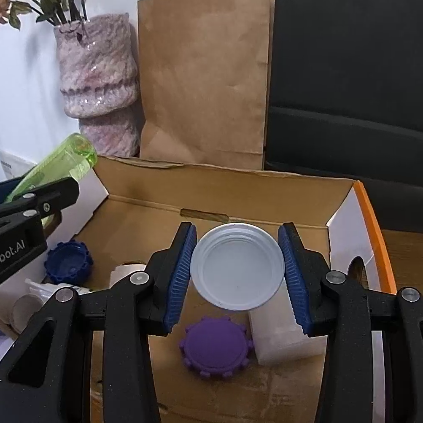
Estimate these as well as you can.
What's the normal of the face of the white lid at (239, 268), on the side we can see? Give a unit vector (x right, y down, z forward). (-0.11, -0.45, -0.88)
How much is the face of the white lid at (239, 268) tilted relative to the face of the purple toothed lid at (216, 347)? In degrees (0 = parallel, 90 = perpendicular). 19 degrees
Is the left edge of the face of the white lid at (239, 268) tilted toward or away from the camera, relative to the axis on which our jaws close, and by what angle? away from the camera by 1 degree
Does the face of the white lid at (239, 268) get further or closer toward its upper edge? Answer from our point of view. further
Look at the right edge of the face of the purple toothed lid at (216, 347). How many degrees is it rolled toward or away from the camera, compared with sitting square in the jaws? 0 degrees
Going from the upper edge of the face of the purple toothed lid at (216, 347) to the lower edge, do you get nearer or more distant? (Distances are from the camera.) nearer
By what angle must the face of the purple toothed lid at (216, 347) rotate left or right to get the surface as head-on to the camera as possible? turn it right by 3 degrees
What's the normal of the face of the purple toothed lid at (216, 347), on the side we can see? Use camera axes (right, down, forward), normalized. (-0.06, -0.71, -0.70)
